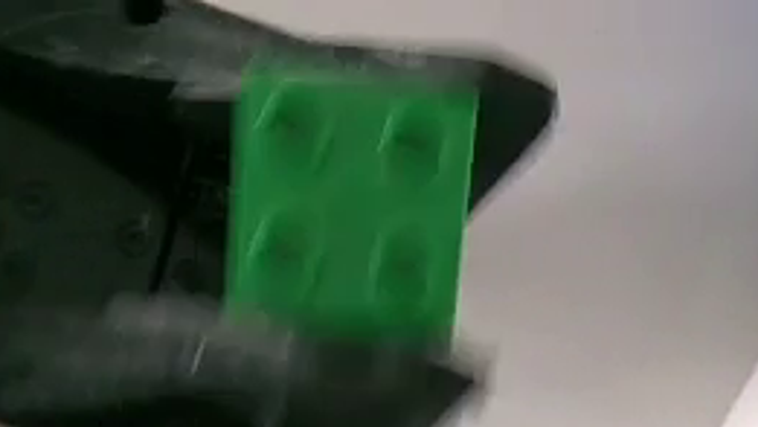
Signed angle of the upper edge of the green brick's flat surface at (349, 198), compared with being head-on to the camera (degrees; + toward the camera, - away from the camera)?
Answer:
-14
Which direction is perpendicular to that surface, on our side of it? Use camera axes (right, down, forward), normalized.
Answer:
[0.04, -0.23, -0.97]
